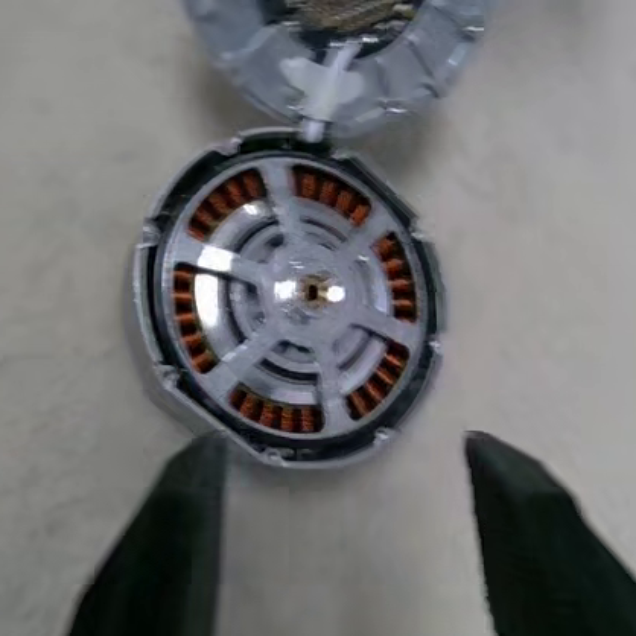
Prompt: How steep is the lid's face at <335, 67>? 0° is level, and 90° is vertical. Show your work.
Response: Normal (right, down, forward): x=0.41, y=0.11, z=-0.91
Up: x=0.42, y=-0.20, z=-0.88
Result: 18 degrees

